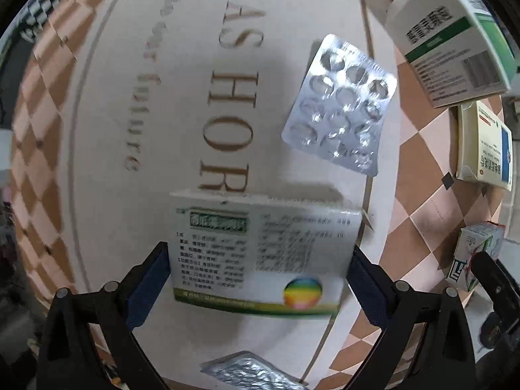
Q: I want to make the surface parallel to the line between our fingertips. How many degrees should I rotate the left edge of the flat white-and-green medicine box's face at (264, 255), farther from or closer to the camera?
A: Turn it closer to the camera by 3 degrees
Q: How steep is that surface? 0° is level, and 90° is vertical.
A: 2 degrees
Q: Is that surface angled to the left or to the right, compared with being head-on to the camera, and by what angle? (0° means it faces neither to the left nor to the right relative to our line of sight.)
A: 0 degrees
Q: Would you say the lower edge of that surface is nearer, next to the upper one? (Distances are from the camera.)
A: No
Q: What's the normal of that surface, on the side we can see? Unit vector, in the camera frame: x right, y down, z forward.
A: x=-0.03, y=0.13, z=-0.99
